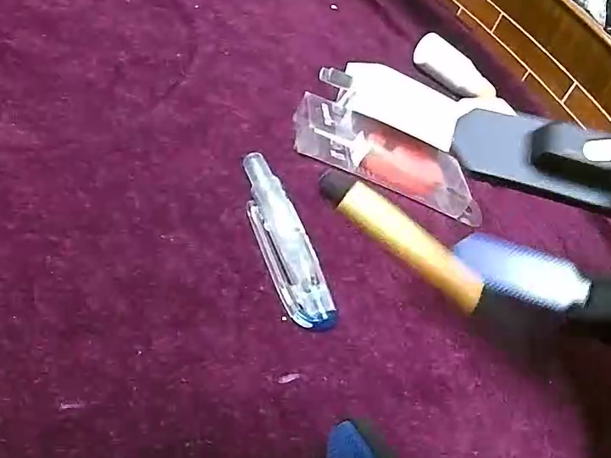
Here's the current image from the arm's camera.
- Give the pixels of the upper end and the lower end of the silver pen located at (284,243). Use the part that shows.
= (248,154) and (317,333)
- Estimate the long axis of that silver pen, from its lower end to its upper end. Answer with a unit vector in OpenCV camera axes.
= x=-0.35, y=-0.81, z=0.47
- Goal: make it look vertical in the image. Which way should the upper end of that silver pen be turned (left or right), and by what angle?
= Turn it 21 degrees right.
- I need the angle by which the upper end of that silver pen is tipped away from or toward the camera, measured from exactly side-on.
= 28 degrees away from the camera.
